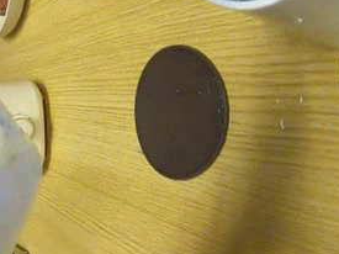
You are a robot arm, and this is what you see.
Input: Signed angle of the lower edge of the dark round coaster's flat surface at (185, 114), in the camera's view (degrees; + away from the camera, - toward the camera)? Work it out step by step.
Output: Normal (right, down, forward): (-0.69, 0.01, -0.72)
Result: -1
